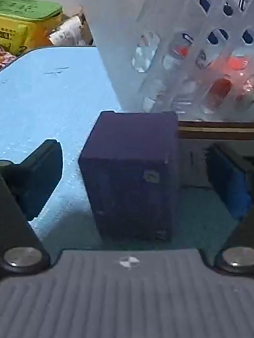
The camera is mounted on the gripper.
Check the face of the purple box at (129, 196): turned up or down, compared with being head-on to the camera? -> down
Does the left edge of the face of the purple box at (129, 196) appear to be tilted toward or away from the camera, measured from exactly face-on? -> away from the camera
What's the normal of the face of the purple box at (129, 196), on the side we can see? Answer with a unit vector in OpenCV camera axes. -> [-0.17, 0.67, -0.72]
